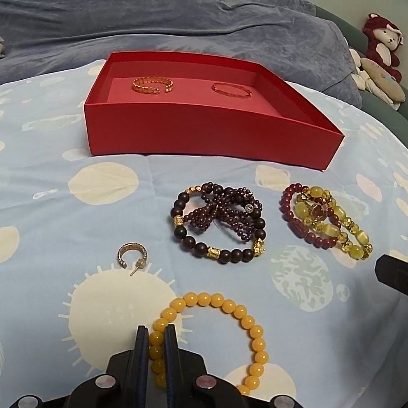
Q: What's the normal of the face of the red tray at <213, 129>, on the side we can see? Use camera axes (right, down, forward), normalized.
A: x=0.16, y=0.73, z=-0.67
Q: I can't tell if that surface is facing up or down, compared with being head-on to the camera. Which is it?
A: down
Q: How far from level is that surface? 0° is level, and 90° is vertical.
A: 89 degrees
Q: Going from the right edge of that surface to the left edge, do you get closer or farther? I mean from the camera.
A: closer
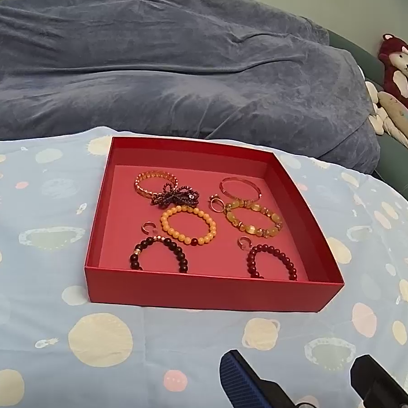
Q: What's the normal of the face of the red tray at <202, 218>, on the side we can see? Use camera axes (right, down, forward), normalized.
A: x=0.20, y=-0.78, z=-0.59
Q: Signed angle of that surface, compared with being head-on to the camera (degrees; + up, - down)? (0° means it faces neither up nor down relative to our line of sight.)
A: 50
